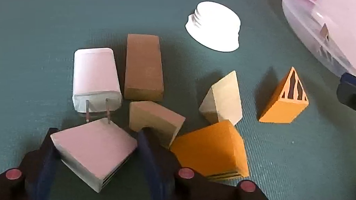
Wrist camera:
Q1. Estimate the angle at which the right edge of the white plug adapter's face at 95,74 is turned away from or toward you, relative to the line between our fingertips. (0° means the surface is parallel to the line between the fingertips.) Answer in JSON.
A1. {"direction": "toward", "degrees": 2}

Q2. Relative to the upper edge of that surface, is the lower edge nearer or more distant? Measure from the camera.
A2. Nearer

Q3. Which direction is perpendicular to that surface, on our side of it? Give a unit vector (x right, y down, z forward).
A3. (0.25, -0.57, -0.78)

